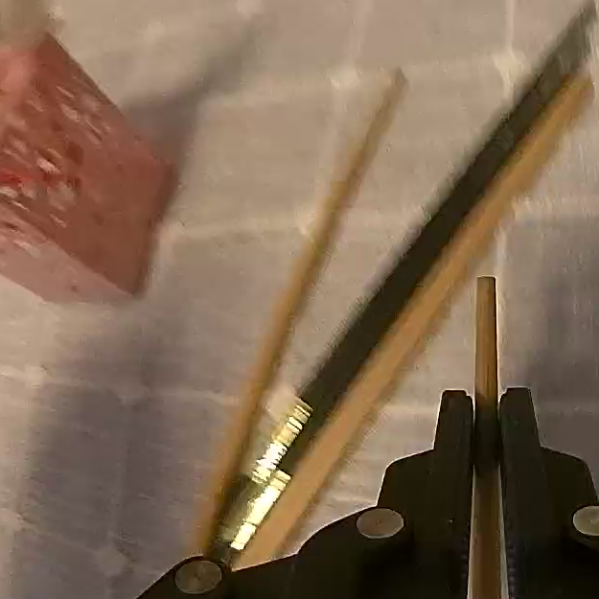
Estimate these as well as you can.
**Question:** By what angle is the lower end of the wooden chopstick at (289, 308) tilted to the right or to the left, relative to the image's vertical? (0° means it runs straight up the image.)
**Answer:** 23° left

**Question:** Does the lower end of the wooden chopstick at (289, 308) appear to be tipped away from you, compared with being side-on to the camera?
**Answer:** No

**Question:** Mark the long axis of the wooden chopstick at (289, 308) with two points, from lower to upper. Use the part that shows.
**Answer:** (199, 551) and (401, 72)

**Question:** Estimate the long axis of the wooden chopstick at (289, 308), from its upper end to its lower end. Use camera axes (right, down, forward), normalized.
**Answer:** (-0.39, 0.90, -0.21)

